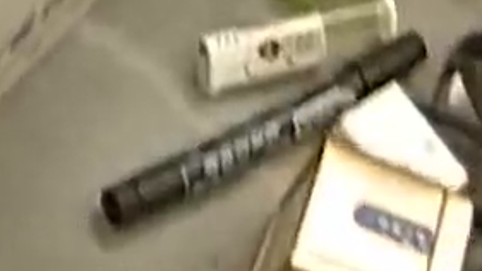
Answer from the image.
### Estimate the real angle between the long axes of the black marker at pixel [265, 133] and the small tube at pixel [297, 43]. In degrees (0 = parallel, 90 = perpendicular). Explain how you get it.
Ends: right [424, 40]; left [101, 217]
Axis, left to right (right, down, forward): x=0.78, y=-0.38, z=0.49
Other ends: right [400, 13]; left [194, 70]
Other axis, left to right: x=0.85, y=-0.22, z=0.48
Result: 10 degrees

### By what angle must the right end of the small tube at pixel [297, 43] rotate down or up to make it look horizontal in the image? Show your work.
Ends: right [400, 13]; left [194, 70]
Result: Turn it down by 15 degrees

